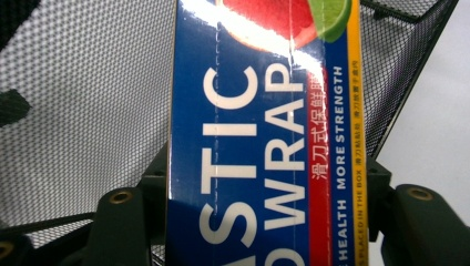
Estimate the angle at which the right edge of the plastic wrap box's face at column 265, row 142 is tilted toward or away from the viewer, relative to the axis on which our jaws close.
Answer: toward by 2 degrees
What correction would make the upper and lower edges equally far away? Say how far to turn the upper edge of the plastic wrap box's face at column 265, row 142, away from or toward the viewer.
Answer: turn it toward the viewer by 3 degrees
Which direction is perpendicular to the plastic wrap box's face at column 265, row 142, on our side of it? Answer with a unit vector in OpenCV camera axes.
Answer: x=-0.03, y=-0.09, z=-1.00
